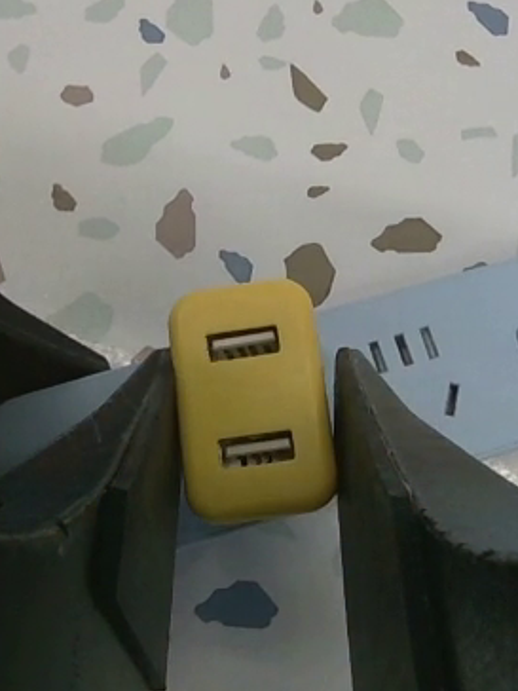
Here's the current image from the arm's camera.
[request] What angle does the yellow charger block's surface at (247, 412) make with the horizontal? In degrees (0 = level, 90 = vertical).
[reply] 8 deg
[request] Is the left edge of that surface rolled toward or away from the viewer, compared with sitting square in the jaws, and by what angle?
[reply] 1 deg toward
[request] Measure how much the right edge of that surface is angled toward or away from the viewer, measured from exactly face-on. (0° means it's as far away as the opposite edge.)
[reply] 0 deg
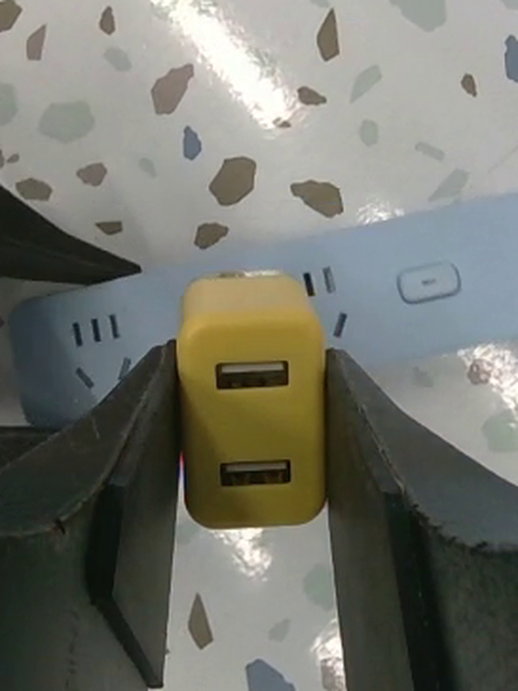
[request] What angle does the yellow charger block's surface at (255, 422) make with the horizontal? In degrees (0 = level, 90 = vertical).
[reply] 14 deg
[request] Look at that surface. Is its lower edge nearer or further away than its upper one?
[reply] further away
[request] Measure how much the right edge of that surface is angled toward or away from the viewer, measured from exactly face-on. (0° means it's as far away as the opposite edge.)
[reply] 1 deg away
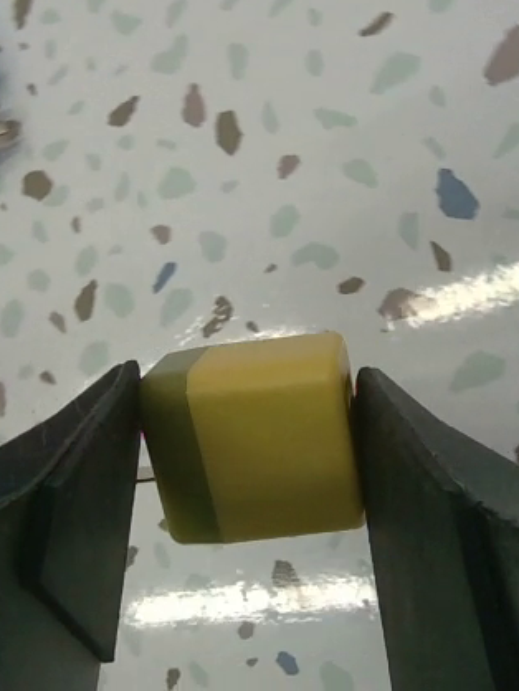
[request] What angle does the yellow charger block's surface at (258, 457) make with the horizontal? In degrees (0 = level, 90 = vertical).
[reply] 25 deg
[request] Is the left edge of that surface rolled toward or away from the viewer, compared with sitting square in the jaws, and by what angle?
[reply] 7 deg away
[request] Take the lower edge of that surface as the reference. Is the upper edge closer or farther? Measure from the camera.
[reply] closer
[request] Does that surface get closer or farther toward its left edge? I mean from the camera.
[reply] farther
